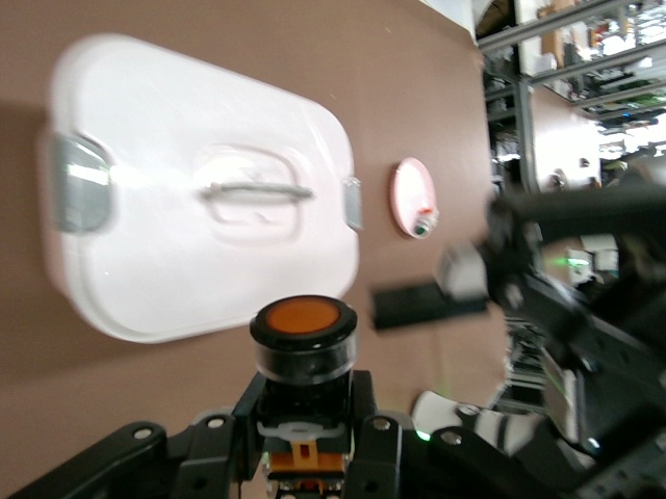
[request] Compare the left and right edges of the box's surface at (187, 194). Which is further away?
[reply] the right edge
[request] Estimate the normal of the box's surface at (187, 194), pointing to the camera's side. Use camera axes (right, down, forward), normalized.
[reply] (0.77, -0.06, -0.64)
